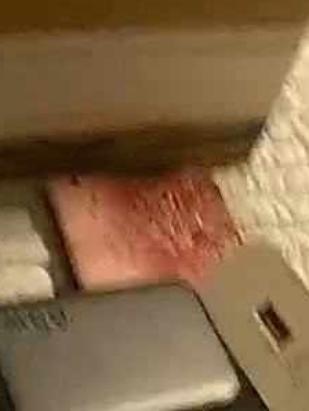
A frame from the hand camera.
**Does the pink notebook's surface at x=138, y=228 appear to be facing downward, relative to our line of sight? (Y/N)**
N

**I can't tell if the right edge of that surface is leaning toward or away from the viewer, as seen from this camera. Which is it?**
away from the viewer

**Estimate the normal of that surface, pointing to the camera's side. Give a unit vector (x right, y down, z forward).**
(0.34, -0.67, -0.66)

